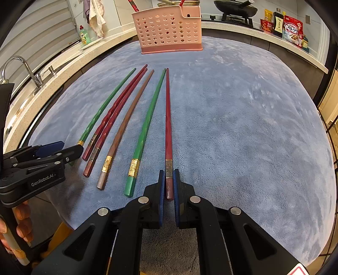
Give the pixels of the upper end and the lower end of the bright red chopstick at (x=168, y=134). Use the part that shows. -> (x=167, y=68) and (x=169, y=200)
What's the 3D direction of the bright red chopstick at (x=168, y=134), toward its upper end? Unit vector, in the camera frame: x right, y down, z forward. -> (-0.01, -0.82, 0.58)
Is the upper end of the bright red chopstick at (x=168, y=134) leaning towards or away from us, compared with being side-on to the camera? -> away
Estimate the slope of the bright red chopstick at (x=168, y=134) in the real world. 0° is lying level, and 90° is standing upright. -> 0 degrees
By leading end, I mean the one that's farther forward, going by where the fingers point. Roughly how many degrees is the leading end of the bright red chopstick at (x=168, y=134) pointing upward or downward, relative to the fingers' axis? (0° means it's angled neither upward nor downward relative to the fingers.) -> up by 42 degrees
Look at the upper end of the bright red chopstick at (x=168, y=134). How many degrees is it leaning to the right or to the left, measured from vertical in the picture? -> left by 1 degree
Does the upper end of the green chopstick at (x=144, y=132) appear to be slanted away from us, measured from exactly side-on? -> yes
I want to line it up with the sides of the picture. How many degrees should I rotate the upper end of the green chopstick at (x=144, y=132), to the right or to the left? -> turn it left by 17 degrees
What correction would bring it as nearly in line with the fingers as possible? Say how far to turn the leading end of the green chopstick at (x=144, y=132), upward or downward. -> turn it down by 42 degrees
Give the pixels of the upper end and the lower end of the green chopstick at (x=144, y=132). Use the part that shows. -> (x=165, y=68) and (x=127, y=196)
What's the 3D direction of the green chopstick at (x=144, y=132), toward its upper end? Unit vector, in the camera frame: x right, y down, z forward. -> (0.13, -0.81, 0.57)
